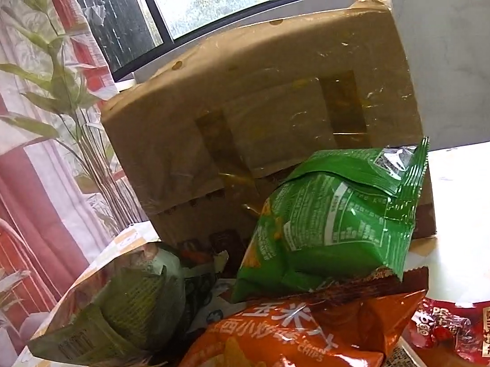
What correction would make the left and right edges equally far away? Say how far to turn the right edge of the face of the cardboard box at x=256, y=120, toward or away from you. Turn it away from me by 14°.
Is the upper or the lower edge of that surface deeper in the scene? Lower.
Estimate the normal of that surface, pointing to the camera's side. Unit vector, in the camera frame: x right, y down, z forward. x=-0.26, y=0.39, z=-0.88
